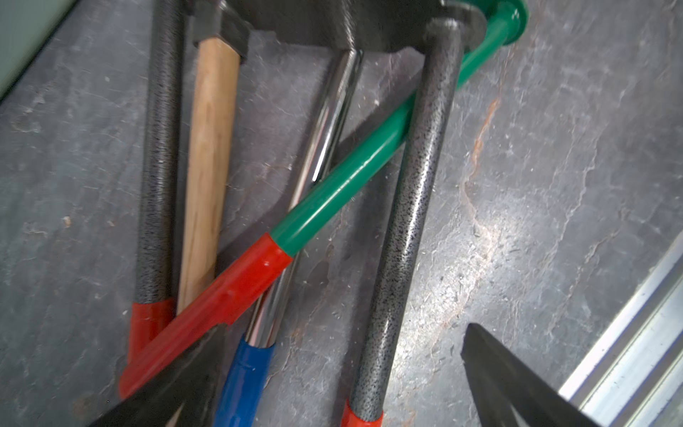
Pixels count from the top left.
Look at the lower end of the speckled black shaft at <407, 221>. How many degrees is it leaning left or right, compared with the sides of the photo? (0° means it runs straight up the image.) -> 13 degrees left
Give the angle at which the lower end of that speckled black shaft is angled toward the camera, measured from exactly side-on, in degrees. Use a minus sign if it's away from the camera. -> -3
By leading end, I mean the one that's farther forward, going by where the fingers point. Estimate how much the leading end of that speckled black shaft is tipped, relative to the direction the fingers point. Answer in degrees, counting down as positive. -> -65
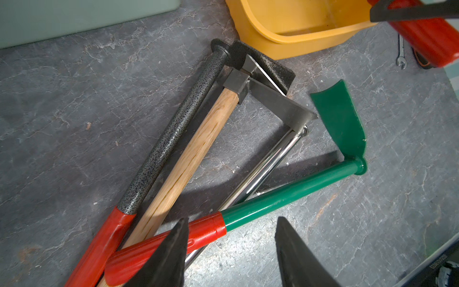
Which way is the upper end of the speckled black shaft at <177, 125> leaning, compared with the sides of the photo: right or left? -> right
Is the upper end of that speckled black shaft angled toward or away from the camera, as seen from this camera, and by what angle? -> 9 degrees away
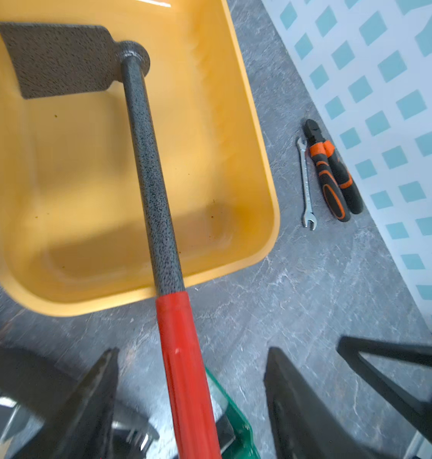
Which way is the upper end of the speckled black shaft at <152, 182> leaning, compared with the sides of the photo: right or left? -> left
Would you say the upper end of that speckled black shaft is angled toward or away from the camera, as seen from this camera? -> away
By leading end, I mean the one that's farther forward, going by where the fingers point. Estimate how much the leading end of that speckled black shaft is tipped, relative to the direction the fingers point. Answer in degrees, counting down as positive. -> -45
